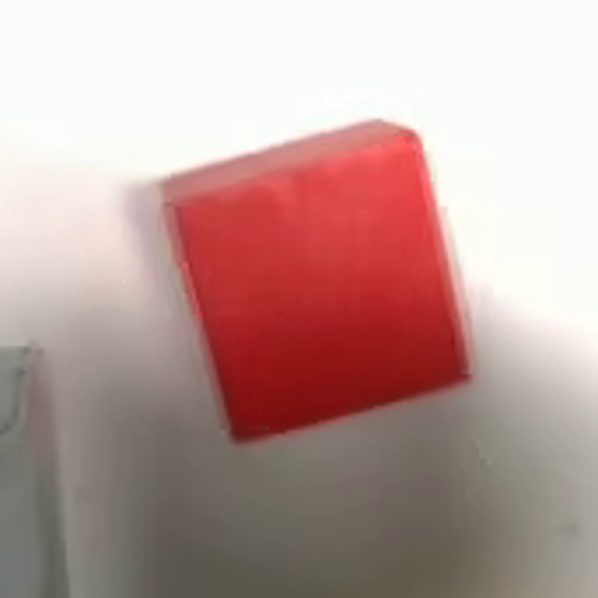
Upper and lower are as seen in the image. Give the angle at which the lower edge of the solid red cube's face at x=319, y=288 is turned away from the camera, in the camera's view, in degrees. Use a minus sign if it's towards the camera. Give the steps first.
Normal (right, down, forward): x=0.16, y=0.14, z=-0.98
Result: 8
